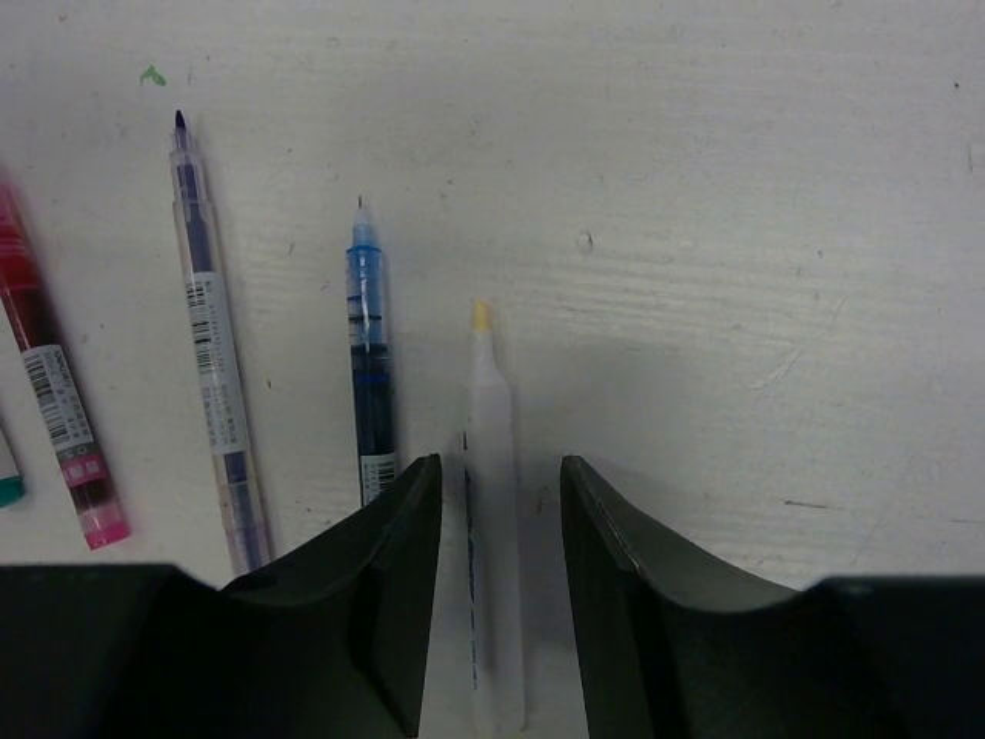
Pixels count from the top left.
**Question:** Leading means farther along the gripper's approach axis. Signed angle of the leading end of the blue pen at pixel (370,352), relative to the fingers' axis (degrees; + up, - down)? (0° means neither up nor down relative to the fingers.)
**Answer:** 41

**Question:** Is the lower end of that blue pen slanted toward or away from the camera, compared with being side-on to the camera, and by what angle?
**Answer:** 2 degrees toward

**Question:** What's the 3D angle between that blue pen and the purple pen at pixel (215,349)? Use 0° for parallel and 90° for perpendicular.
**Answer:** 6 degrees

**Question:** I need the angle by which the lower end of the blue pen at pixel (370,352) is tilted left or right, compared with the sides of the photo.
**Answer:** 4 degrees right

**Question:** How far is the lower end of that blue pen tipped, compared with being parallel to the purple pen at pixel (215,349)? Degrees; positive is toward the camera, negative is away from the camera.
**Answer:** -2

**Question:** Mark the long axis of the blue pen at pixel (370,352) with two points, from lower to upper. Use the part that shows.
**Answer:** (380,504) and (361,197)

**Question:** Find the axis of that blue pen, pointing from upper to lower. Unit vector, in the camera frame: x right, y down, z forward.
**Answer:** x=0.06, y=1.00, z=0.00

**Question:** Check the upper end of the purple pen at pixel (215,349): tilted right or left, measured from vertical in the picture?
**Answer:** left

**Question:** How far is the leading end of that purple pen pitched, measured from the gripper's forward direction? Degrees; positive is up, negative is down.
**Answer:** 40

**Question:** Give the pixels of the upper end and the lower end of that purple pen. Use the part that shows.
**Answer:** (178,110) and (252,572)

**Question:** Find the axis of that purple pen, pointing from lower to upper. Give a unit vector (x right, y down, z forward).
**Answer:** x=-0.16, y=-0.99, z=0.01

